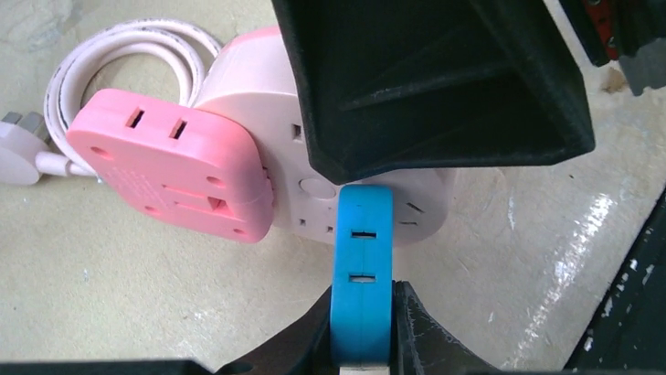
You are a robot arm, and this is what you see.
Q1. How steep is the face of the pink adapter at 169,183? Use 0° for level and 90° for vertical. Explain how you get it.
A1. Normal (right, down, forward): [-0.28, 0.76, -0.59]
Up: [-0.19, -0.26, -0.95]
Result: 66 deg

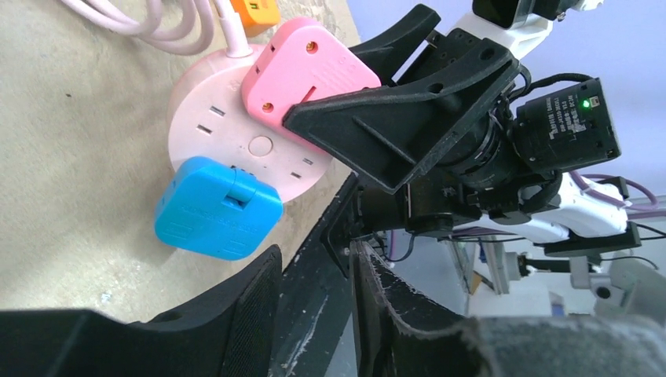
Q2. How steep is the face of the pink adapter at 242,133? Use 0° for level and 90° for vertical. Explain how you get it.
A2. Normal (right, down, forward): [0.36, 0.61, -0.71]
Up: [0.83, -0.16, -0.53]
Result: 54 deg

